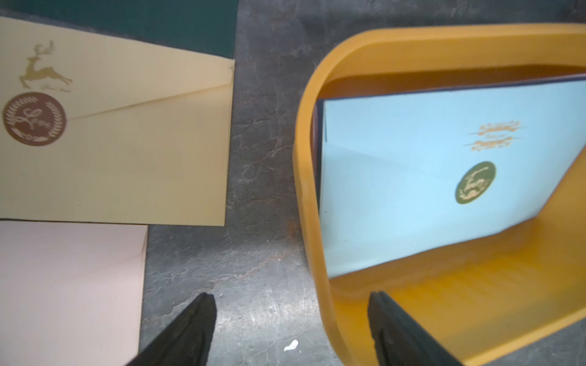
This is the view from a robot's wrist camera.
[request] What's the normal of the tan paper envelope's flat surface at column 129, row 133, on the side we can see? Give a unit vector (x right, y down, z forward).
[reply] x=0.22, y=0.00, z=-0.98
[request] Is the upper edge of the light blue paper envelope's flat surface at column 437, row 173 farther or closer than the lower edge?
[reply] Closer
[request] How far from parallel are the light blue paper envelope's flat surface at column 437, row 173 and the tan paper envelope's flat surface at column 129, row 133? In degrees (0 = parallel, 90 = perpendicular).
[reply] 23°
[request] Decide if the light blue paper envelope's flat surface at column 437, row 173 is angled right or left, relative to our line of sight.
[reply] Right
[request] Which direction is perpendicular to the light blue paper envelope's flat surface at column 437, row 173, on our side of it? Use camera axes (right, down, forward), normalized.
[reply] x=0.28, y=0.39, z=-0.88
